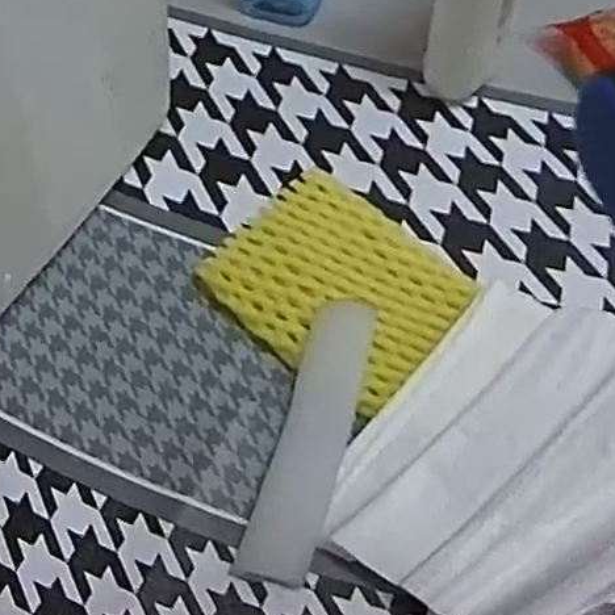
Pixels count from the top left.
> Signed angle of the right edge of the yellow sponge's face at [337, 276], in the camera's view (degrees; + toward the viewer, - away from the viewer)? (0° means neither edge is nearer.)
-4
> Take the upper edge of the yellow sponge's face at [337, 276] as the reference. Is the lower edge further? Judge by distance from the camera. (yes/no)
no
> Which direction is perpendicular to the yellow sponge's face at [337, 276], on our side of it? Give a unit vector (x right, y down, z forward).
[0.04, -0.42, -0.91]
